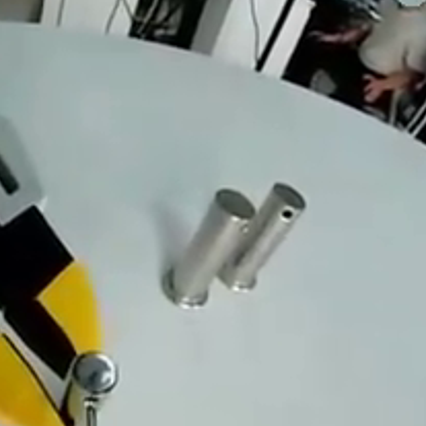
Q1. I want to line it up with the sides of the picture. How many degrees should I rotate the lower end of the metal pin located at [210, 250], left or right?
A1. Turn it 33 deg right.

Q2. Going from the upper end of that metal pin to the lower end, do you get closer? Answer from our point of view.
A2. No.

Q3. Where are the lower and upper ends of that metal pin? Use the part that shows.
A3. [174, 303] and [244, 196]

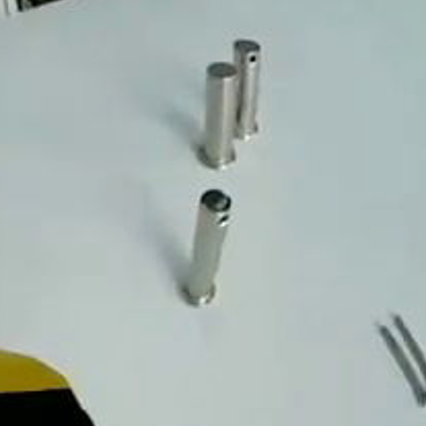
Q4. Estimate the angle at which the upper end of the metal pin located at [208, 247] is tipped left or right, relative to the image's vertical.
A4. 11 deg right.

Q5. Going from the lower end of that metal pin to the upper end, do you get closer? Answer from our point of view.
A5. Yes.

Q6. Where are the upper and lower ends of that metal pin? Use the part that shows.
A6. [217, 190] and [194, 304]

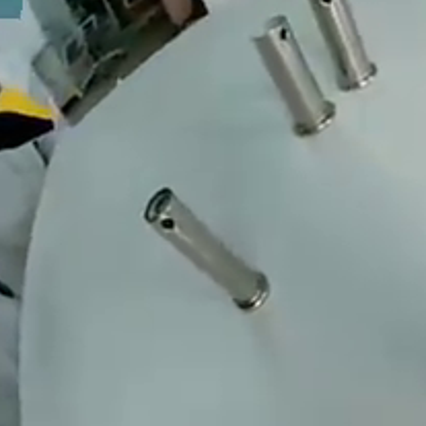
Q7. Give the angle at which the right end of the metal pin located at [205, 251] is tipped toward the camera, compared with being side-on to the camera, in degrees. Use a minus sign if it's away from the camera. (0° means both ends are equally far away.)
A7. -38

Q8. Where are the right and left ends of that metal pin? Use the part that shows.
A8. [264, 301] and [150, 198]

